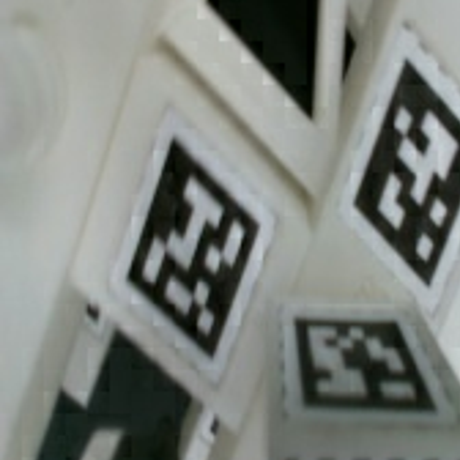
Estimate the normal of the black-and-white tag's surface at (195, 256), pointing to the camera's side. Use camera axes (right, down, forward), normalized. (-0.06, 0.25, -0.97)
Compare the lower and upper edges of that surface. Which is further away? the lower edge
